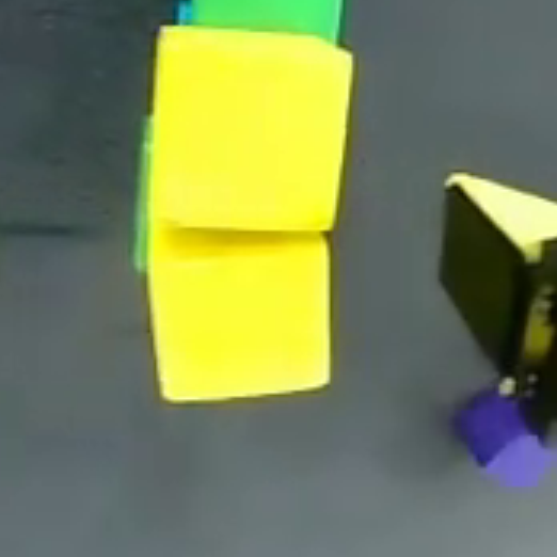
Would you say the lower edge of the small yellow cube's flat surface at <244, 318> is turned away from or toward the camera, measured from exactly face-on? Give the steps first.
Normal (right, down, forward): (0.16, 0.41, -0.90)
Result: away from the camera
